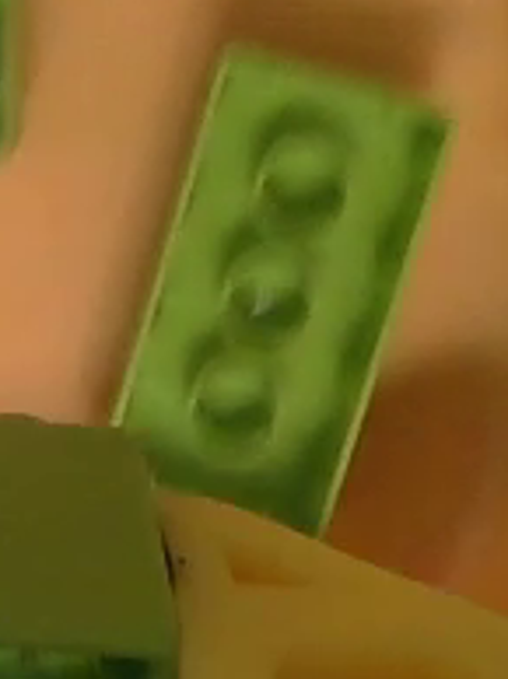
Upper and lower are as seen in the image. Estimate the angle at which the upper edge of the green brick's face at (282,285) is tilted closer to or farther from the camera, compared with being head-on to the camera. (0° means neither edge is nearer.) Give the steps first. Normal (right, down, forward): x=0.04, y=0.28, z=-0.96
Result: Closer by 14°
